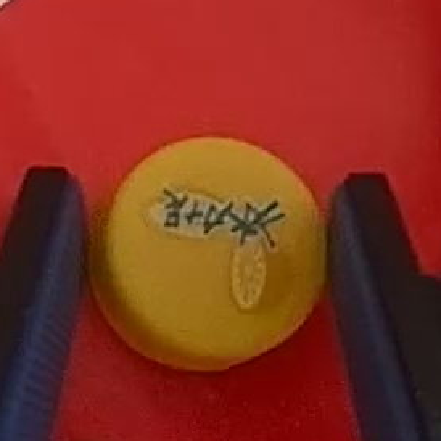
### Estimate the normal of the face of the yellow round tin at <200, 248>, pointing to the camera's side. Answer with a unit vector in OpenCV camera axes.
x=0.17, y=-0.18, z=-0.97

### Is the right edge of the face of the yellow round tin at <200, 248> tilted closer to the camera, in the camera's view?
nope

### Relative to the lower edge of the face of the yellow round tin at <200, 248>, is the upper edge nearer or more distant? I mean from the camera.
more distant

